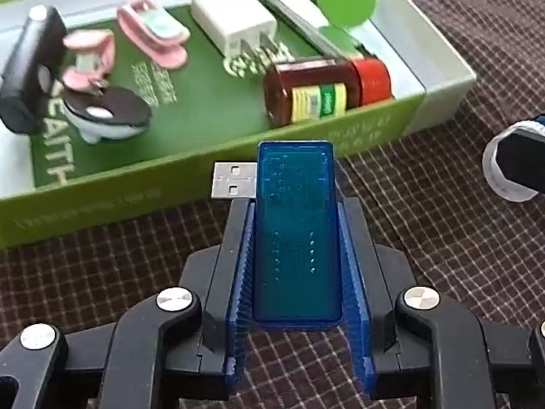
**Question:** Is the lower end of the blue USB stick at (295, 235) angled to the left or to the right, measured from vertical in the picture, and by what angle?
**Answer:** To the right by 1 deg

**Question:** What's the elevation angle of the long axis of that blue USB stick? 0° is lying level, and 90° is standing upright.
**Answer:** 13 deg

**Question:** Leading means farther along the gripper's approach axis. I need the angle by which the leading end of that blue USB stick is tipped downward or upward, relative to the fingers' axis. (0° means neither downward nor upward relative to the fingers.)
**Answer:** Upward by 45 deg

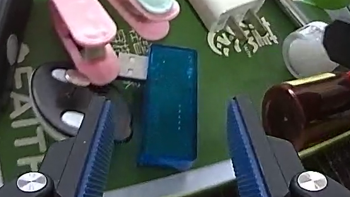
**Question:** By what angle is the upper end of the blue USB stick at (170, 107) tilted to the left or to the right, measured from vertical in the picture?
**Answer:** To the right by 1 deg

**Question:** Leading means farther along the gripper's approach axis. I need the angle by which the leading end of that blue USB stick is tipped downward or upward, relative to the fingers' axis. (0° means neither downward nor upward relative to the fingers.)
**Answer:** Upward by 35 deg

